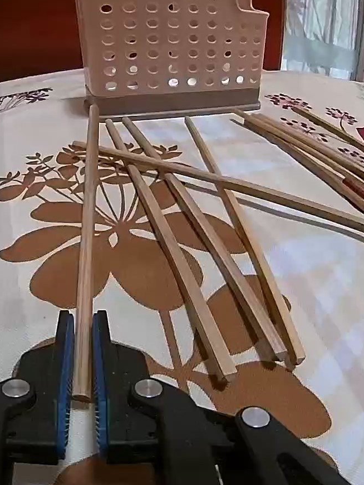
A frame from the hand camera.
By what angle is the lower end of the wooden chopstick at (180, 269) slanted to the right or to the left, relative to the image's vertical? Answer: 24° right.
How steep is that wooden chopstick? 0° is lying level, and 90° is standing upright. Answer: 2°.
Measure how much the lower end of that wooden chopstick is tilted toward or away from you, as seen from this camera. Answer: 46° toward.
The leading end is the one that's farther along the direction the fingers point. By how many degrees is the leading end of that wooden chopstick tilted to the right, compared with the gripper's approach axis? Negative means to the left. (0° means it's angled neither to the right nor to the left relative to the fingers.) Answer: -8
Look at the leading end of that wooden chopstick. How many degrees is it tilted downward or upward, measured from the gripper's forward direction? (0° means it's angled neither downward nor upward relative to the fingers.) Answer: 24° up.
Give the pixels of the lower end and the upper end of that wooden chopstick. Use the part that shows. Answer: (227, 380) and (127, 159)
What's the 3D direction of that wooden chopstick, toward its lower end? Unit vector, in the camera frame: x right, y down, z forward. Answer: [0.34, 0.65, -0.69]
